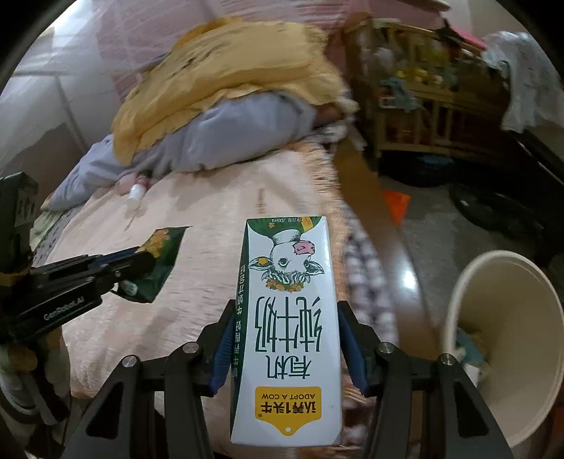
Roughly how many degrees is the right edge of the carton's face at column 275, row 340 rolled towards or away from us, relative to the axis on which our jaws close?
Towards by 6°
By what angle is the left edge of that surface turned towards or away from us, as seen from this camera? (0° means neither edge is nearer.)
Away by 8°
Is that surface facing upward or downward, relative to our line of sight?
Up
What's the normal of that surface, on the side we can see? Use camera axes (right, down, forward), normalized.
(-0.10, -0.65, -0.76)
